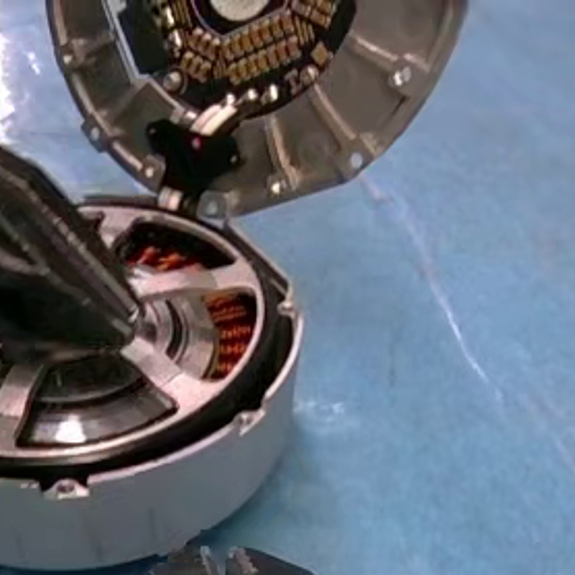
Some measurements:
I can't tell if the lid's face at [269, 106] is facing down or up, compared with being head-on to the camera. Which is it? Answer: down
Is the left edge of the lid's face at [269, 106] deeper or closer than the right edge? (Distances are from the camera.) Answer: deeper
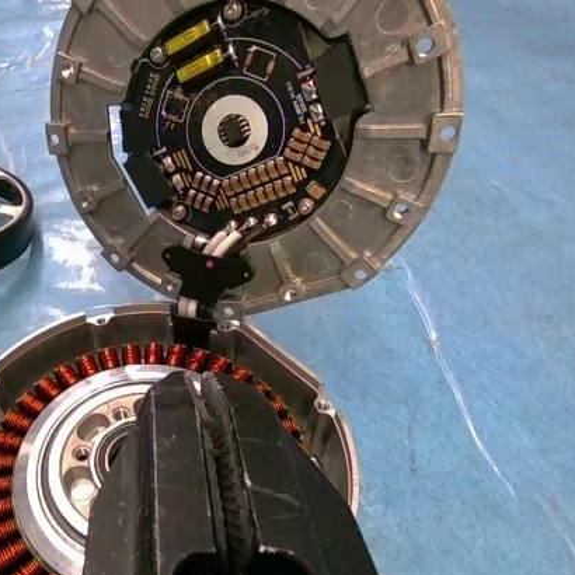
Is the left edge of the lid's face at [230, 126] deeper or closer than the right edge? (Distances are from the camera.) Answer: deeper
